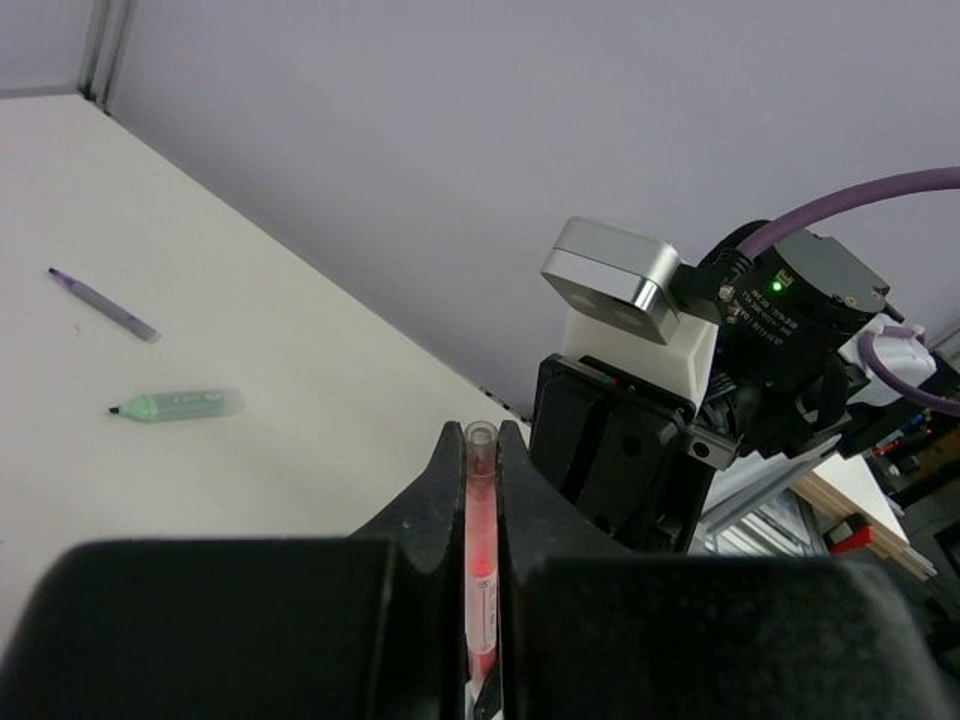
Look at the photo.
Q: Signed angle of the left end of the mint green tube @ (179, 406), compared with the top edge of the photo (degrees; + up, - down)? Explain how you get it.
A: Ends: left (110, 412); right (243, 400)
Result: -5
